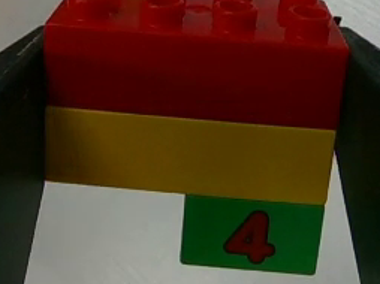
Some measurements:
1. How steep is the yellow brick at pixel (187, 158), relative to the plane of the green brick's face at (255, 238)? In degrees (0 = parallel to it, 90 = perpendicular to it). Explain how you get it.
Ends: right (333, 168); left (41, 147)
Axis, left to right (right, down, forward): (0.99, 0.07, -0.08)
Other normal: (-0.09, 0.50, -0.86)
Result: 1 deg.
